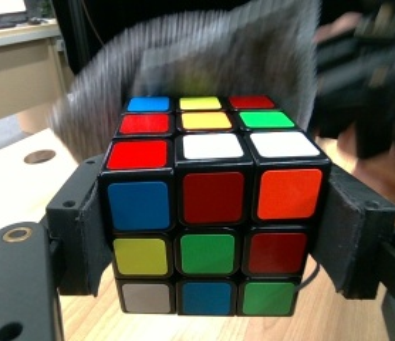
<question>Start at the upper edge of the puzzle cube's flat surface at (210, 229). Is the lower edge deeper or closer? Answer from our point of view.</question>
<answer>Deeper.</answer>
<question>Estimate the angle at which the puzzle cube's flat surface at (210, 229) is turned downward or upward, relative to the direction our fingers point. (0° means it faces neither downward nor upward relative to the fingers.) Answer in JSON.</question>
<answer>{"direction": "down", "degrees": 6}</answer>
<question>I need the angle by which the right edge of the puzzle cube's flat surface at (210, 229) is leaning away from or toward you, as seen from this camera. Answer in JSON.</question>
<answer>{"direction": "away", "degrees": 4}</answer>
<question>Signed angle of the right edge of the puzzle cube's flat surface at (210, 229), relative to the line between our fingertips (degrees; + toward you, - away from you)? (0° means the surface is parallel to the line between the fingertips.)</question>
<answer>3</answer>
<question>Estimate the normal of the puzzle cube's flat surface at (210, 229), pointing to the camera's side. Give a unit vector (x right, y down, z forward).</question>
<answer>(0.03, 0.40, -0.92)</answer>
